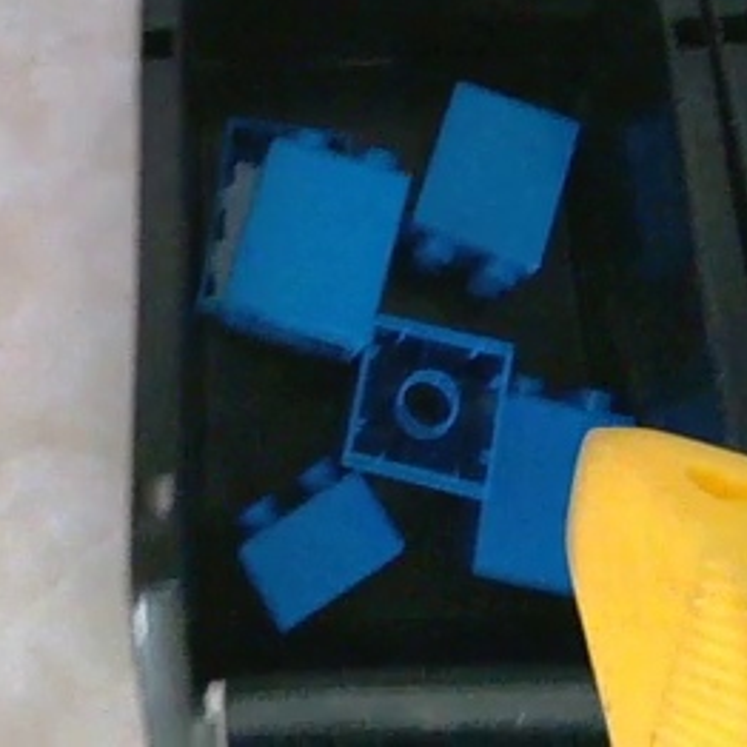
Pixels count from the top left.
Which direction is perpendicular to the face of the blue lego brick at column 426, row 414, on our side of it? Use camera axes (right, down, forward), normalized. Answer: x=0.04, y=-0.06, z=-1.00
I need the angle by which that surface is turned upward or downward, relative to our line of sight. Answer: Upward by 2 degrees.
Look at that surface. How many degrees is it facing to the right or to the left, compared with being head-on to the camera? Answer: To the right by 4 degrees.
